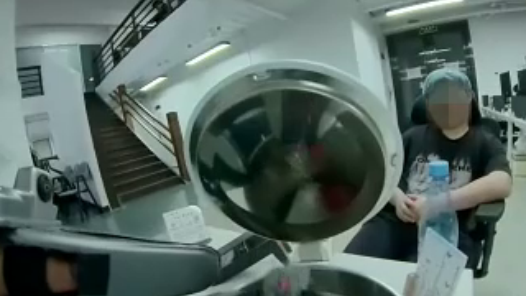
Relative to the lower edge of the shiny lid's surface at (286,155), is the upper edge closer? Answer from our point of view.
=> yep
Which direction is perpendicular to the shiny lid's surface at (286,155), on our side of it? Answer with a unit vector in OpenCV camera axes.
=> x=-0.15, y=0.47, z=-0.87
